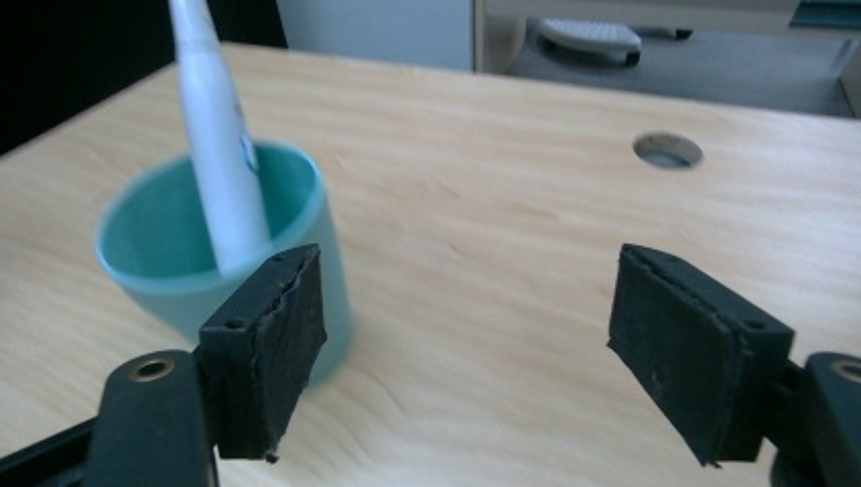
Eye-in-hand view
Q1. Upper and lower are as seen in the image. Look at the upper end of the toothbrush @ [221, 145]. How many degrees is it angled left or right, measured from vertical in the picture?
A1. left by 12°

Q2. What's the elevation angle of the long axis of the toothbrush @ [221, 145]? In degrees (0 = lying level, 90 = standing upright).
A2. 55°

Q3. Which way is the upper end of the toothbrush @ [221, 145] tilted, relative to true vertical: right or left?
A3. right

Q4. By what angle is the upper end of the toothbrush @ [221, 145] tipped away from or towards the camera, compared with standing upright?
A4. away by 33°

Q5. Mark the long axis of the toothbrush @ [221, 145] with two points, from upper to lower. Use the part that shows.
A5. [190, 0] and [249, 270]

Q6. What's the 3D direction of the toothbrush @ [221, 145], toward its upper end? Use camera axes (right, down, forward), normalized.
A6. (-0.14, -0.97, -0.18)

